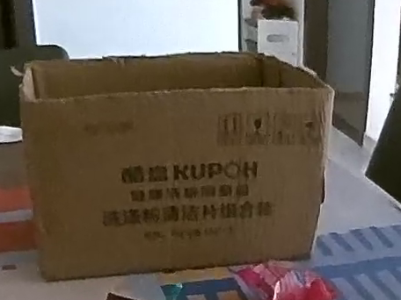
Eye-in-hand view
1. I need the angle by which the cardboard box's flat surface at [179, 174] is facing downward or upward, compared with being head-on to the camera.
24 degrees down
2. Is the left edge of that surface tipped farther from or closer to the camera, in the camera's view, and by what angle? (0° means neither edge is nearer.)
12 degrees closer
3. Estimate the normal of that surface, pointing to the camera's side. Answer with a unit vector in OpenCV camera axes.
[0.22, 0.36, -0.90]
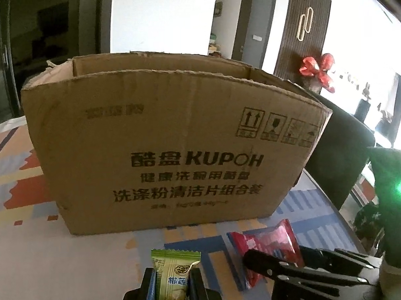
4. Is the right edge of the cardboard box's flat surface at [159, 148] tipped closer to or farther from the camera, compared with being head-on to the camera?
Farther
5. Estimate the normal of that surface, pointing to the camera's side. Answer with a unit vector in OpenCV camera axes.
[0.27, 0.56, -0.79]
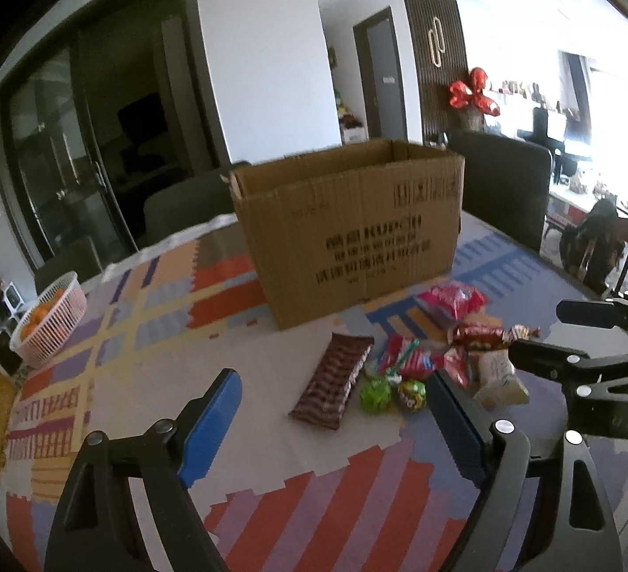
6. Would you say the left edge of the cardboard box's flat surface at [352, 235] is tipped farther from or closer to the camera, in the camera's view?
Closer
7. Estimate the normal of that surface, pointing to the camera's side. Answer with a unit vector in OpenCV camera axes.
[0.28, 0.57, -0.77]
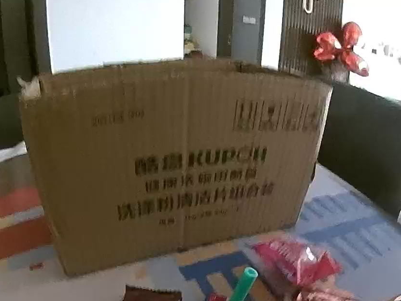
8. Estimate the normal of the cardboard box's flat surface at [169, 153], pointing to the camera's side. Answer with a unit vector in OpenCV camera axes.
[0.38, 0.38, -0.85]
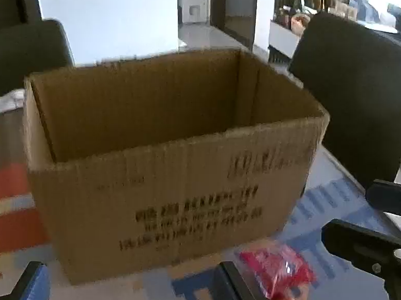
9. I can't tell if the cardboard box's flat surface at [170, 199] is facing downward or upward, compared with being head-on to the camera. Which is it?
Down
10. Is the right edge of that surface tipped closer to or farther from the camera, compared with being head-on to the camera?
Farther
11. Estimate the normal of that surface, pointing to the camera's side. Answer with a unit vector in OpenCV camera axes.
[0.37, 0.61, -0.70]
